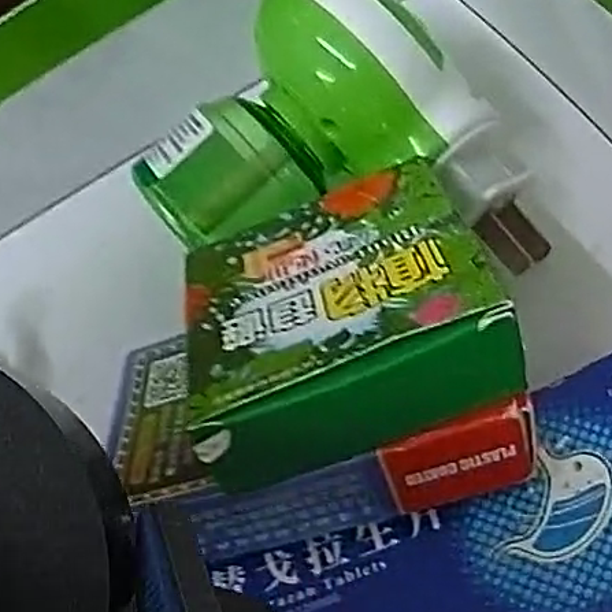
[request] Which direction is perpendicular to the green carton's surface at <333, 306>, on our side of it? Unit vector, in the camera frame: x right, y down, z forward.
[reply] x=-0.36, y=-0.74, z=-0.57
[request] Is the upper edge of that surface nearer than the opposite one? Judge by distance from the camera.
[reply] No
